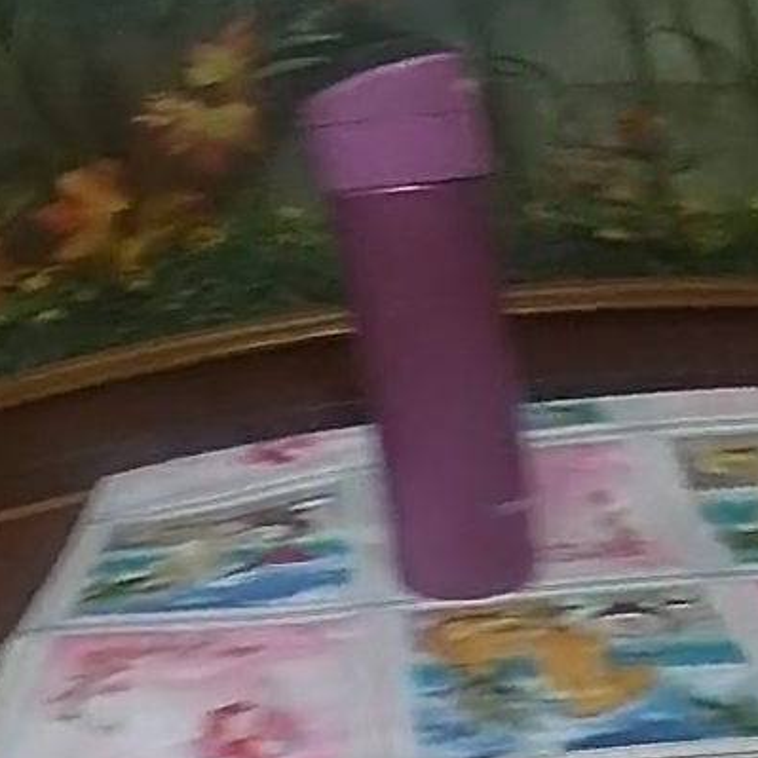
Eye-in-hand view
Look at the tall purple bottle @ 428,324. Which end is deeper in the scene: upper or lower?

lower

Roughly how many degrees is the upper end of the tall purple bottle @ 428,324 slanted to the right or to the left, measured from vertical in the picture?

9° left

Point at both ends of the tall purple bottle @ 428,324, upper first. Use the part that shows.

378,59 and 466,596

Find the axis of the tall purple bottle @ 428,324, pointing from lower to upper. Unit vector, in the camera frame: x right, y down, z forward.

(-0.14, -0.96, -0.23)

